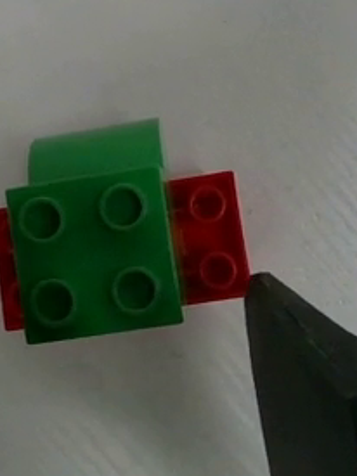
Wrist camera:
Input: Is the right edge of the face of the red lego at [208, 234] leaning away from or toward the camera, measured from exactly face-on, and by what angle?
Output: 2 degrees toward the camera.
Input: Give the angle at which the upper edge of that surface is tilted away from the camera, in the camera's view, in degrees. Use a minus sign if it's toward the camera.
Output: 4
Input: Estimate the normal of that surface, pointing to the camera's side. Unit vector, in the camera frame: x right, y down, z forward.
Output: (-0.07, -0.06, -1.00)
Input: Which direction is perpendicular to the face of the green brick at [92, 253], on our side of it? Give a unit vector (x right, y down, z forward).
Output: (0.01, -0.01, -1.00)
